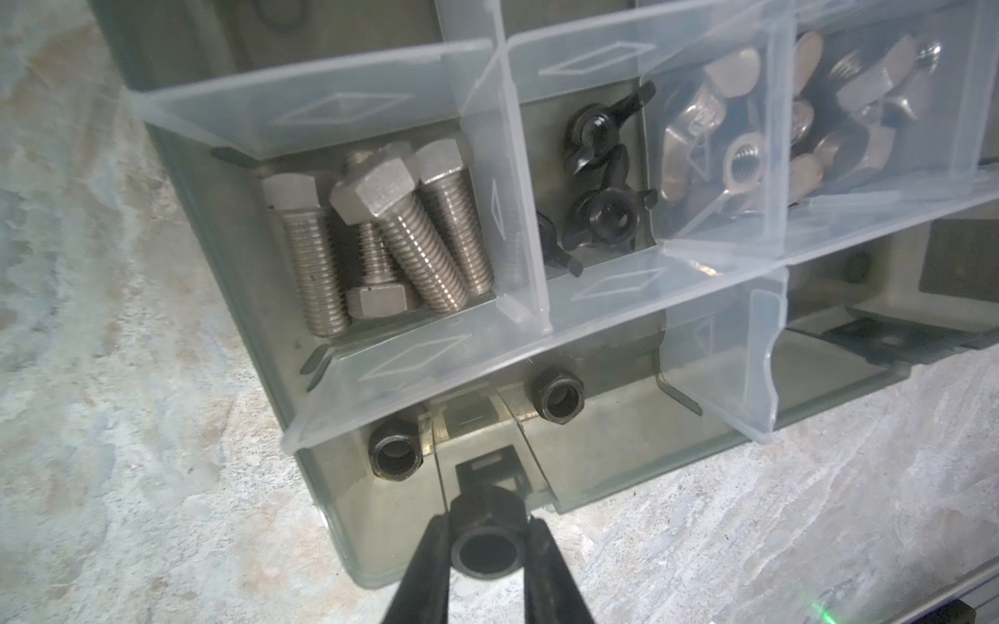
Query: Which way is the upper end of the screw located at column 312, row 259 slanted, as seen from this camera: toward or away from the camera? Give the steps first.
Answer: Ends: upper column 292, row 172; lower column 330, row 336
Axis, lower to upper (right, down, forward): x=0.03, y=-0.88, z=-0.47
Result: Toward the camera
